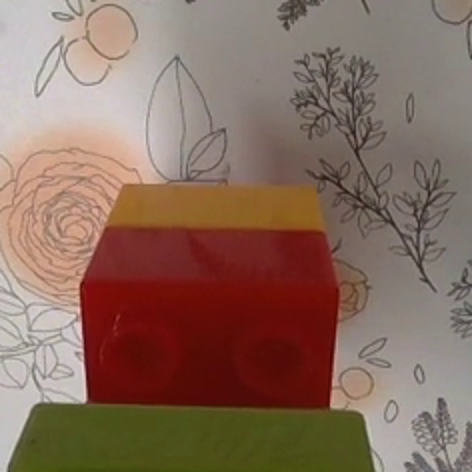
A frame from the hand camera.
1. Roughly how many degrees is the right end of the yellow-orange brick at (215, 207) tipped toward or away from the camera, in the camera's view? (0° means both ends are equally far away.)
Away from the camera by 4°.
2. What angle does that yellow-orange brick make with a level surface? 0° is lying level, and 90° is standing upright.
5°.
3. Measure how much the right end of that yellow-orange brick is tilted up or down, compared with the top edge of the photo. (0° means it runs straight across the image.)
Down by 1°.
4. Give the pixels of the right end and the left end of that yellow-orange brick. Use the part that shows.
(323, 209) and (107, 204)
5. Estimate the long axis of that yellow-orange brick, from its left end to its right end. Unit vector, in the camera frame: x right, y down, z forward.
(1.00, 0.02, 0.09)
